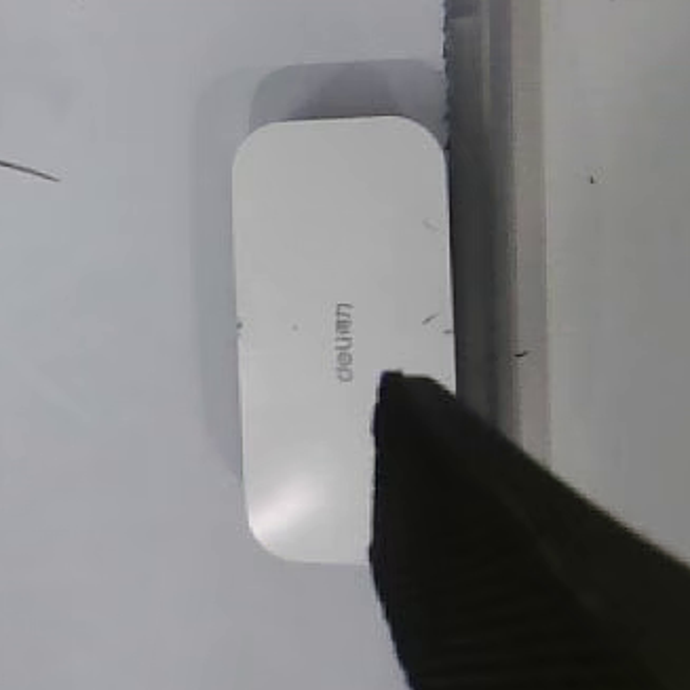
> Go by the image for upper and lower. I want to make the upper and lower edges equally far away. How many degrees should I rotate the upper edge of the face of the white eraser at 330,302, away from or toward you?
Turn it away from me by 5 degrees.
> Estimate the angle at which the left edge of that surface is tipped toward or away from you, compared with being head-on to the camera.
Away from me by 3 degrees.
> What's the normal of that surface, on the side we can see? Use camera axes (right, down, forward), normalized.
(-0.04, 0.12, -0.99)
